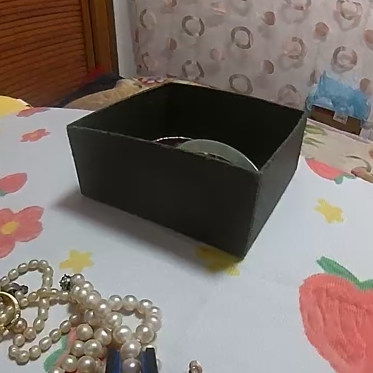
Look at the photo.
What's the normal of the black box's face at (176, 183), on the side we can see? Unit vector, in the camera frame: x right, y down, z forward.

x=-0.49, y=0.47, z=-0.74

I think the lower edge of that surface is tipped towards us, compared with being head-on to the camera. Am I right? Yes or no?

no

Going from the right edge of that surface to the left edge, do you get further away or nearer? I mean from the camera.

further away

